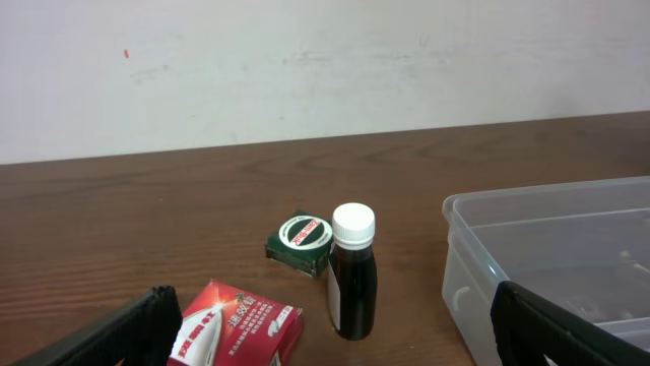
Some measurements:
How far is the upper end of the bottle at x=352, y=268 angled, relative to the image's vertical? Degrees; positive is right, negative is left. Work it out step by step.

Ends: upper x=355, y=203; lower x=350, y=339
Result: 2

